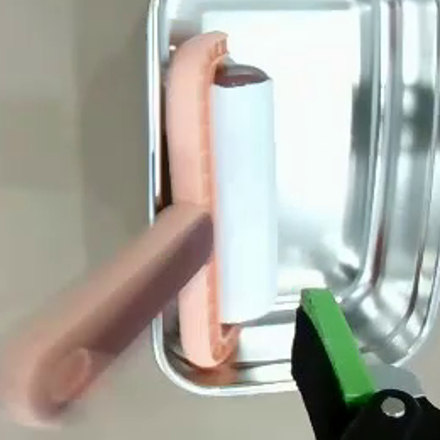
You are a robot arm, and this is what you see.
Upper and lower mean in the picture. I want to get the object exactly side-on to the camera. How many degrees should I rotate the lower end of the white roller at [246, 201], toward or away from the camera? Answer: Turn it 24 degrees toward the camera.
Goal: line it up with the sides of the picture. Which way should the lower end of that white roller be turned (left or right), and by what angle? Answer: Turn it 1 degree left.
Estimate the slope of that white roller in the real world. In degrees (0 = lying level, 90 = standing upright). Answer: 3 degrees.
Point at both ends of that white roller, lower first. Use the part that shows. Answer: [246, 322] and [242, 81]
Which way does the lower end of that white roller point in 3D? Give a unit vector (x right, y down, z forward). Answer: x=0.03, y=0.91, z=0.41
